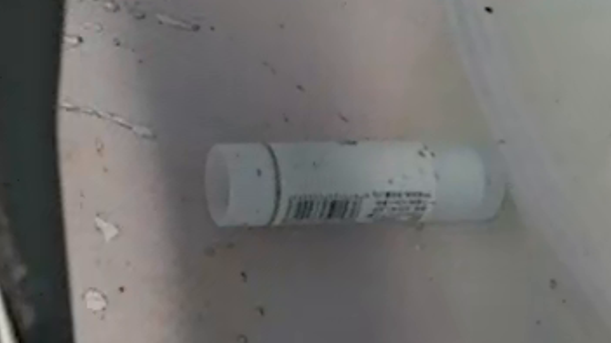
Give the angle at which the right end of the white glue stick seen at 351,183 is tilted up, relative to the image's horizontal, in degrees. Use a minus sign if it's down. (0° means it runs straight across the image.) -1
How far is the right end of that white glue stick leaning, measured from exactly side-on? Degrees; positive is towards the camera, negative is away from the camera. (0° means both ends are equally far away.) -27
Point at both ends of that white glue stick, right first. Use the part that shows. 505,185 and 206,182
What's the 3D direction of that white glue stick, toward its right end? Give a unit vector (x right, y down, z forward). [0.91, -0.01, 0.41]
